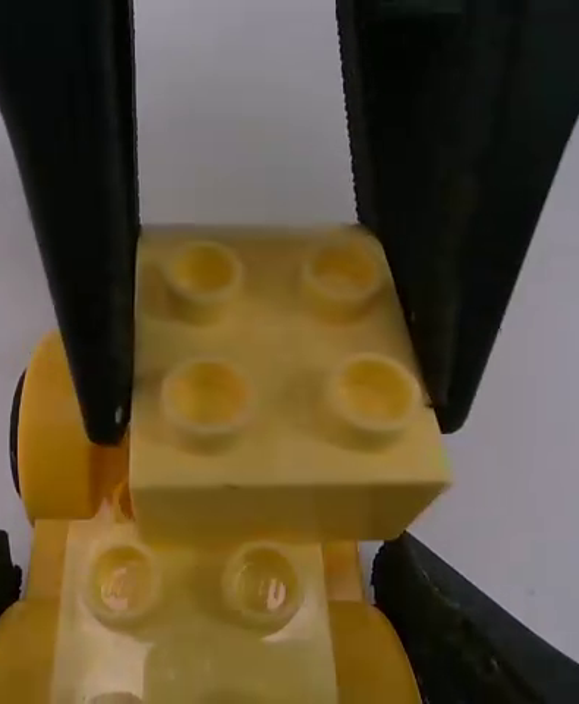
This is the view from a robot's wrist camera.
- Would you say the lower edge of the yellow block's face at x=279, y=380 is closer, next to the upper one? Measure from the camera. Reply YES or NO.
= YES
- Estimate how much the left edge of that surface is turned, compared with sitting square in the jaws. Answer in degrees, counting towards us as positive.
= -2
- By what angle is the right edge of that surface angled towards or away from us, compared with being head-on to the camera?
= Away by 7 degrees.
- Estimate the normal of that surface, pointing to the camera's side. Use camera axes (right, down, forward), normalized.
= x=0.13, y=-0.45, z=-0.88
